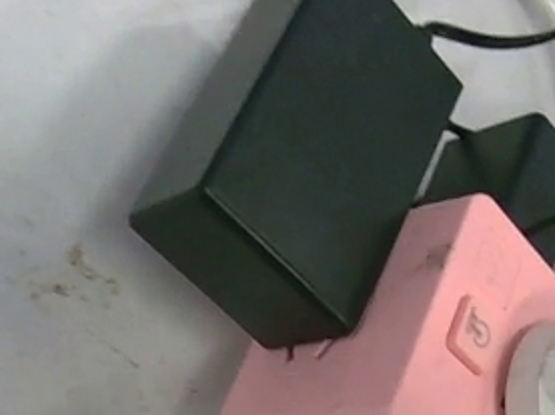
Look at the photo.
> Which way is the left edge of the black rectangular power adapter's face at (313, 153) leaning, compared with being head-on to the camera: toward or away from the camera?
toward the camera
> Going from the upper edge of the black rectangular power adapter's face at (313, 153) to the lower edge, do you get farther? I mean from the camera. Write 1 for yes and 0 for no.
0
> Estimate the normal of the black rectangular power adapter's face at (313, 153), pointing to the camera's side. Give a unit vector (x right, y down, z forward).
(0.53, -0.25, -0.81)
